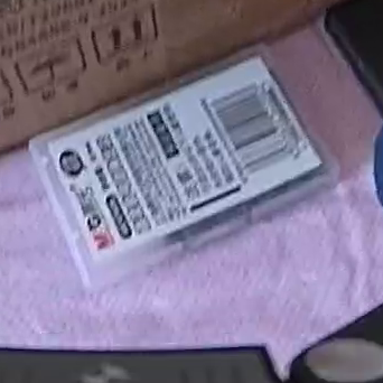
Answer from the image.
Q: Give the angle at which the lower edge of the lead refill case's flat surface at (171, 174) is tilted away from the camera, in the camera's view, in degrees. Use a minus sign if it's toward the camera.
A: -22
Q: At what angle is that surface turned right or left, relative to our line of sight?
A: 3 degrees left
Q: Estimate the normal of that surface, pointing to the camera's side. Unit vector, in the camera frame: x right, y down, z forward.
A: [-0.02, -0.36, -0.93]
